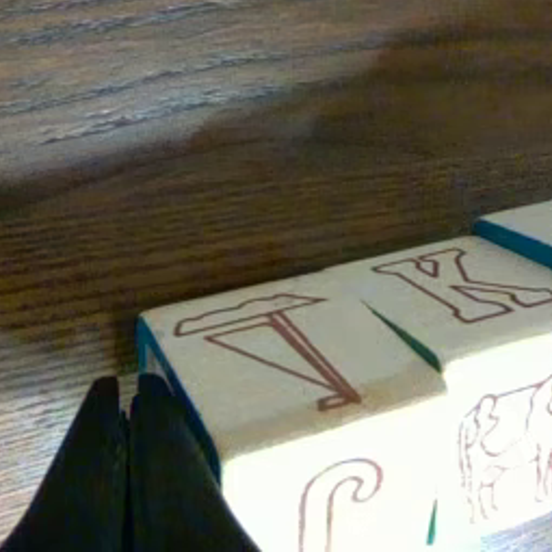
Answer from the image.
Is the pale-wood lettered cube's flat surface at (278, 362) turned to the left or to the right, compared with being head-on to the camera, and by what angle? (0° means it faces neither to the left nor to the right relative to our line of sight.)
7 degrees to the right
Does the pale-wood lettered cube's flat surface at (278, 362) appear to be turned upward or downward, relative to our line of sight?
upward
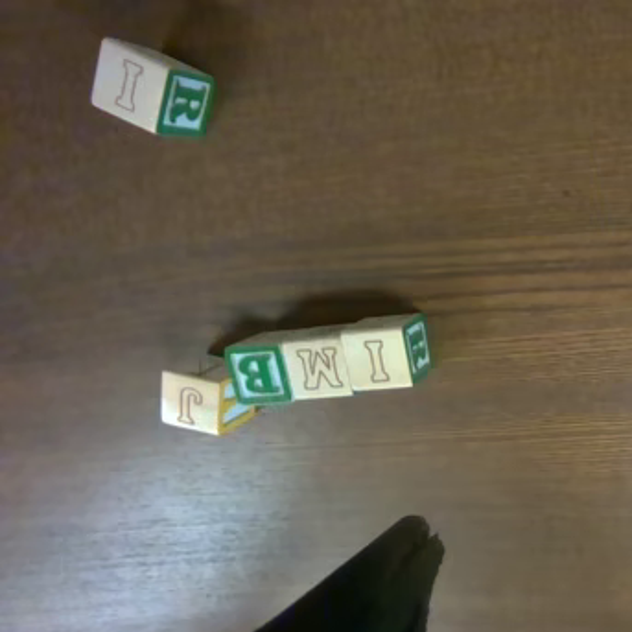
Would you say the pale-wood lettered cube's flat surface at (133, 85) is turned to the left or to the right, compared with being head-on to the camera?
to the left
